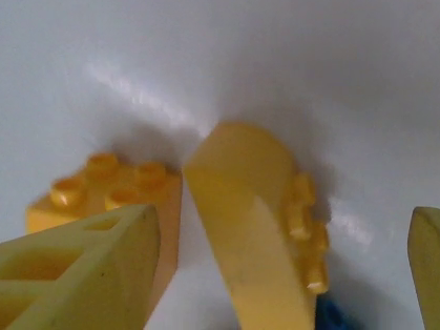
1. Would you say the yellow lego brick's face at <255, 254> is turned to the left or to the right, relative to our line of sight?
left
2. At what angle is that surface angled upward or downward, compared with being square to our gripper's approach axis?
up by 13°
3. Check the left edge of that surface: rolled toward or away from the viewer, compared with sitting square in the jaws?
away
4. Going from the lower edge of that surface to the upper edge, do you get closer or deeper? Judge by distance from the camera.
closer
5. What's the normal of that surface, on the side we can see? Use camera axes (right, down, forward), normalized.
x=-0.29, y=0.42, z=-0.86
